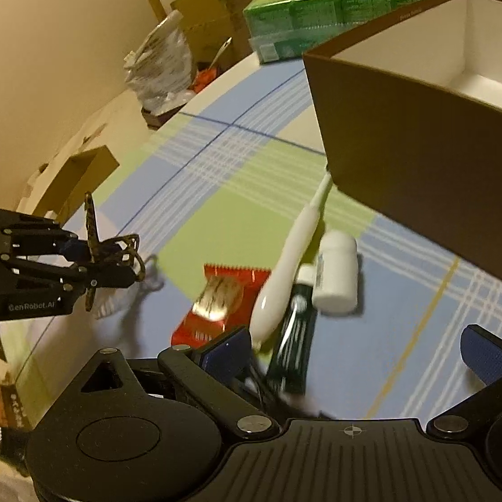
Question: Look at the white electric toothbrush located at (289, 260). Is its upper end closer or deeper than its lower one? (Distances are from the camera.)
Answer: Deeper.

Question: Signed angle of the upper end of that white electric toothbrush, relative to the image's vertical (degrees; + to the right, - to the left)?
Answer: 23

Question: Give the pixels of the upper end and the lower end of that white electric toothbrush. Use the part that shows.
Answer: (328, 173) and (253, 349)

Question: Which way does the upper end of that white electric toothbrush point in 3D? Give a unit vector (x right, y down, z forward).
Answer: x=0.40, y=-0.76, z=0.51

